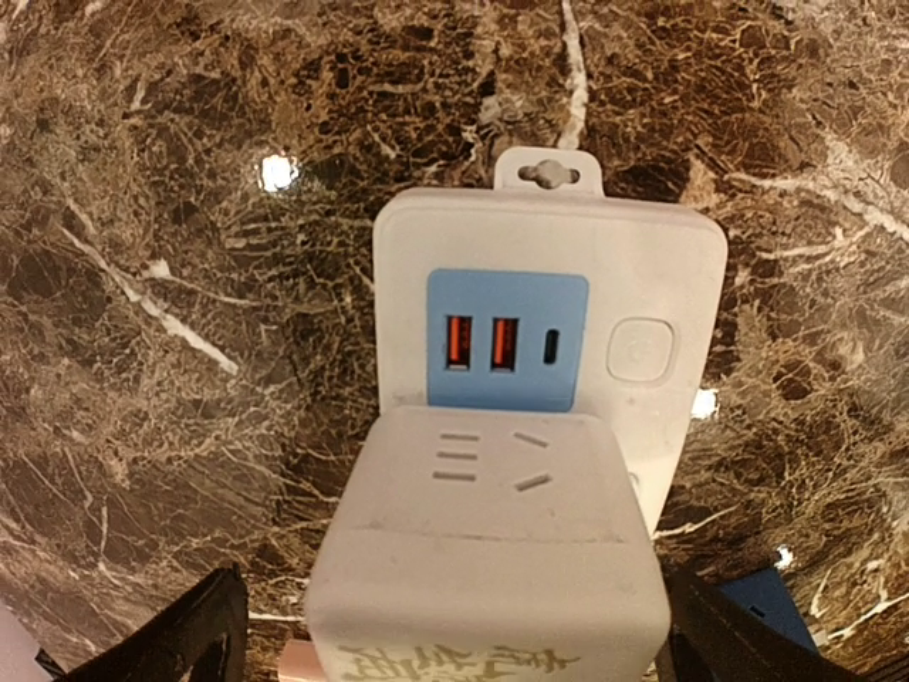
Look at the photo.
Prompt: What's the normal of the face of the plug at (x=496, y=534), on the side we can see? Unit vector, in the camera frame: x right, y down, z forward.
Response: (0.01, -0.92, -0.40)

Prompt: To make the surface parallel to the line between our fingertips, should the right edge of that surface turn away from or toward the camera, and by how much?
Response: turn it toward the camera by 2 degrees

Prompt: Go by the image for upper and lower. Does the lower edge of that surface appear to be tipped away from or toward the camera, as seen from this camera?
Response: toward the camera

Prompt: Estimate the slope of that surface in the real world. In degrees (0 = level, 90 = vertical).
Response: 89 degrees

